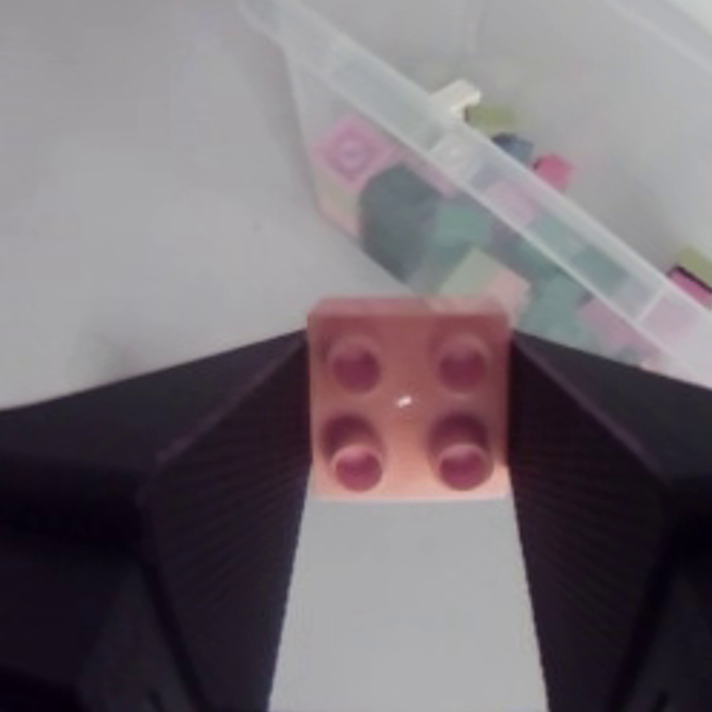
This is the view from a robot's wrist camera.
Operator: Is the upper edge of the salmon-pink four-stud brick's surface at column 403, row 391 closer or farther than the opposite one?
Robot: closer
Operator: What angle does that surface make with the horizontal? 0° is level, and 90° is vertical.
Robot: 37°
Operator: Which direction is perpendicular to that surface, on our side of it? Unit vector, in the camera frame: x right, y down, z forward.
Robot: [-0.08, 0.25, -0.97]
